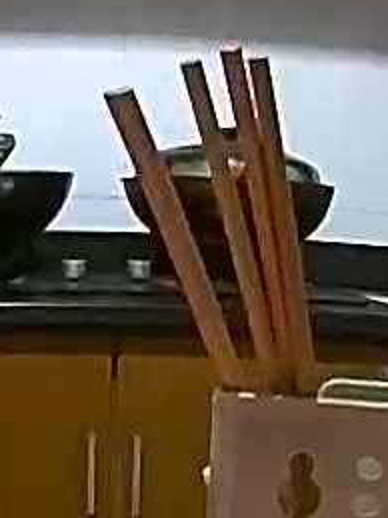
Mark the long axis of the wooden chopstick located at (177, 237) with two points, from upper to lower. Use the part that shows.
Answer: (117, 90) and (233, 387)
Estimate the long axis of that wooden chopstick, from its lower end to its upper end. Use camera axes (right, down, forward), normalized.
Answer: [-0.32, -0.89, -0.33]
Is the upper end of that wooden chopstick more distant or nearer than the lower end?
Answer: nearer
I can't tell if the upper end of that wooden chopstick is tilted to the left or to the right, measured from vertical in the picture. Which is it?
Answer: to the left
